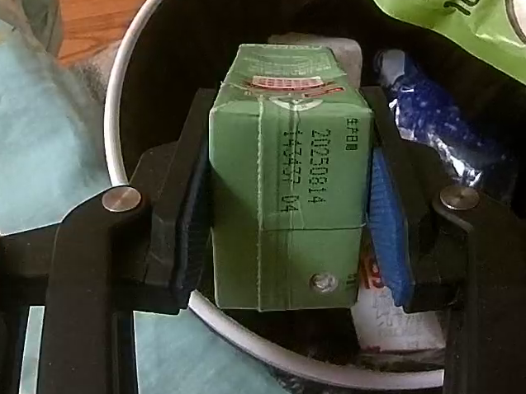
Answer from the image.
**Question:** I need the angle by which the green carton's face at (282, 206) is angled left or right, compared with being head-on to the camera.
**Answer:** Right by 2°

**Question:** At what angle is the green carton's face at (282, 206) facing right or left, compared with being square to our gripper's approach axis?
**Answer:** Right by 2°

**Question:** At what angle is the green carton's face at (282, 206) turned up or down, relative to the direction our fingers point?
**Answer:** Up by 14°

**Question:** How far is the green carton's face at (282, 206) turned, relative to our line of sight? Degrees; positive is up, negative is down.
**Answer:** -27

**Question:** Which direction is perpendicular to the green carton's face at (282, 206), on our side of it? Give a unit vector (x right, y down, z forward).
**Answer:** [0.00, 0.44, -0.90]

